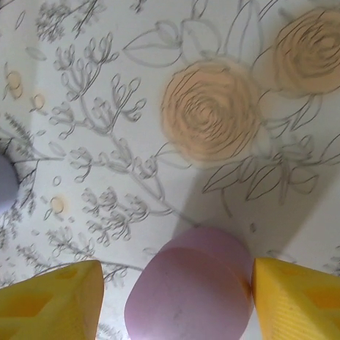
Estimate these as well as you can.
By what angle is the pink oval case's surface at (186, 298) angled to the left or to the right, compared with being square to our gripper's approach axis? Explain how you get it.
Normal (right, down, forward): [-0.36, 0.07, -0.93]
Fingers: [0.01, -0.44, 0.90]
Result: left by 22°
